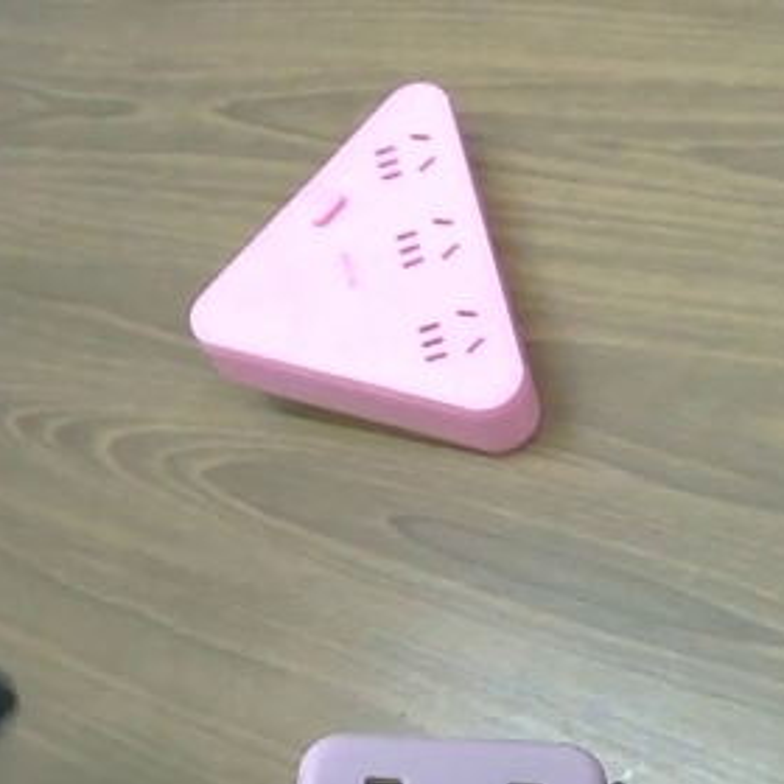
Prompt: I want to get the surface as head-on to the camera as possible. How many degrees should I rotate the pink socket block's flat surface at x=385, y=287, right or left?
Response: Turn it 21° right

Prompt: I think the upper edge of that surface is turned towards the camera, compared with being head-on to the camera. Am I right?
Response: No

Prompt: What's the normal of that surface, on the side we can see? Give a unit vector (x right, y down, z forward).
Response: (-0.29, -0.50, -0.82)

